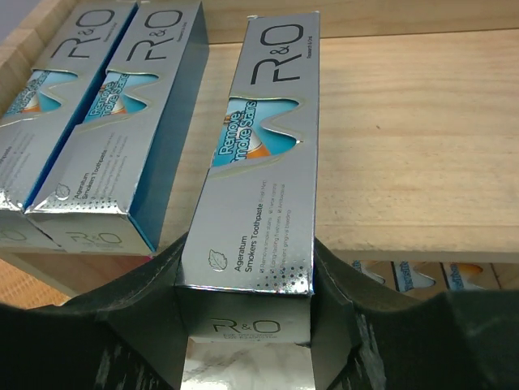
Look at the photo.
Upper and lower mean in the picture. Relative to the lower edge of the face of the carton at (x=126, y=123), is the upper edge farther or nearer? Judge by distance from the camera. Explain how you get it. Normal (right, down, forward): (-0.07, -0.57, -0.82)
Result: Farther.
